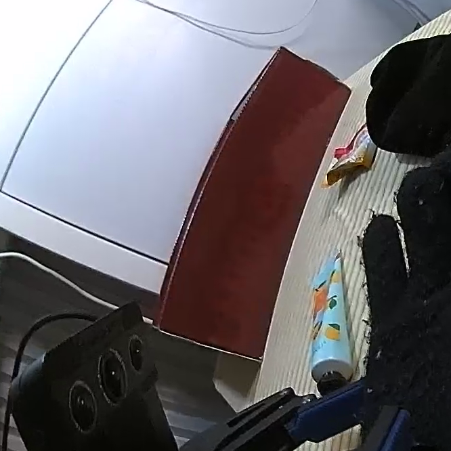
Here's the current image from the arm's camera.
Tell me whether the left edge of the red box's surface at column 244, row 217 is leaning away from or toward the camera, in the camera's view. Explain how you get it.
Normal (right, down, forward): (0.23, -0.20, -0.95)
Result: Toward.

